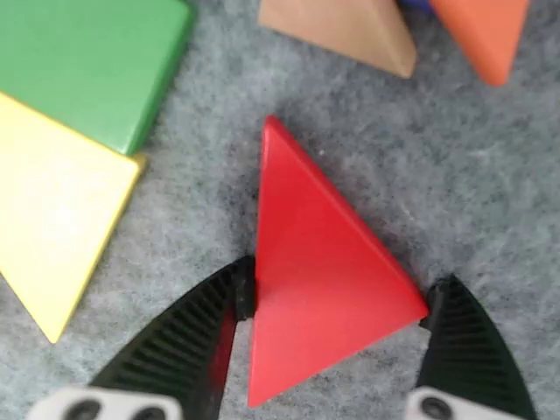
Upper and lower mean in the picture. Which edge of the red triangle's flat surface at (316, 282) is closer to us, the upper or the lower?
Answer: upper
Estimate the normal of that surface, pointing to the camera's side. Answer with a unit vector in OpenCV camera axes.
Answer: [-0.08, 0.46, -0.88]
